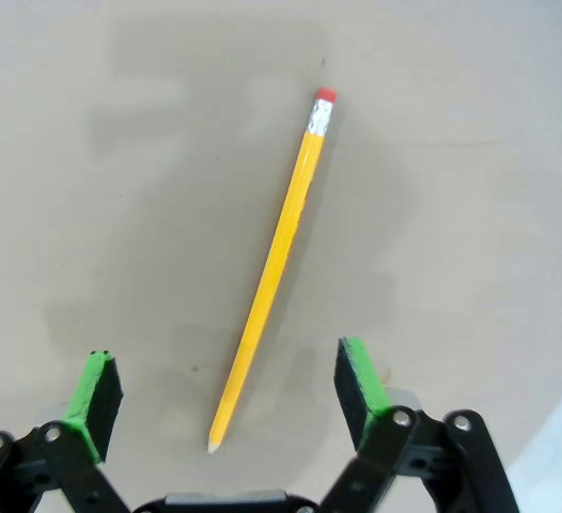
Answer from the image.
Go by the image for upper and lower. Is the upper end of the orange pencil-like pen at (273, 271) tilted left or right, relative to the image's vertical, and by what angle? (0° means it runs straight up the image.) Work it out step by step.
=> Ends: upper (328, 88); lower (209, 451)
Result: 18° right
